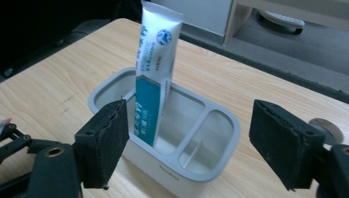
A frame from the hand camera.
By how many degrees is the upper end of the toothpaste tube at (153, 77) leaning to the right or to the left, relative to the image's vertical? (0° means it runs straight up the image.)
8 degrees right
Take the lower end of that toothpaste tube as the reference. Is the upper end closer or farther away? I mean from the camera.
closer
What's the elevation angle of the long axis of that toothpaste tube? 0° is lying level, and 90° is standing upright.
70 degrees
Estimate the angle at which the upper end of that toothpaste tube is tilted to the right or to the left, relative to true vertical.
14 degrees right
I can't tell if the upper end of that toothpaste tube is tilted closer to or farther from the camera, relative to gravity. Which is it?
farther
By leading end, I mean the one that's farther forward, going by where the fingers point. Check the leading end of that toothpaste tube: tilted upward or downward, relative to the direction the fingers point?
down
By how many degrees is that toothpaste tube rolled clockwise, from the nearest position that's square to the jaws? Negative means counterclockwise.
10
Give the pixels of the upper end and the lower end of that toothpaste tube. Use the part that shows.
(163, 5) and (144, 144)
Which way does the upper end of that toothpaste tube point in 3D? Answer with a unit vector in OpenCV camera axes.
x=0.18, y=-0.82, z=-0.54
